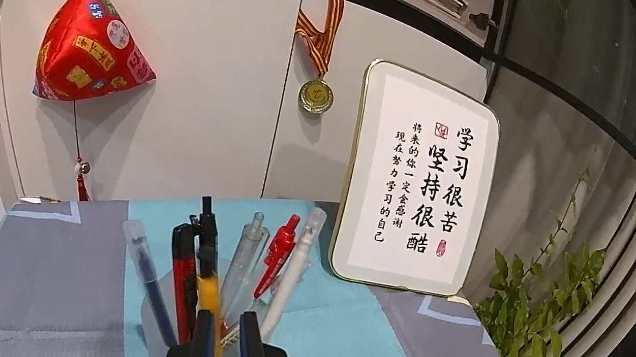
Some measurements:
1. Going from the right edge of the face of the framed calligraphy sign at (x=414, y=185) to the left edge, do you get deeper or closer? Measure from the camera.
closer
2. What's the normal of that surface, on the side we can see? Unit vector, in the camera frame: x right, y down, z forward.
[0.20, 0.06, -0.98]
